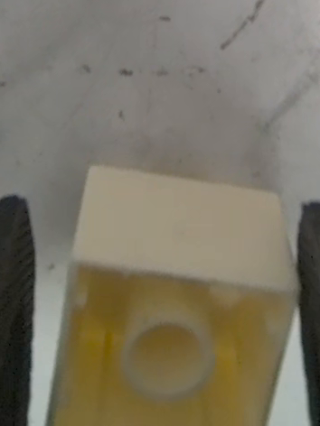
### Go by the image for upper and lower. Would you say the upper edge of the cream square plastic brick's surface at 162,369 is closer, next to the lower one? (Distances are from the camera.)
Yes.

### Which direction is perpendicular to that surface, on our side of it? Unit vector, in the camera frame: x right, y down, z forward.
[0.01, 0.58, -0.81]

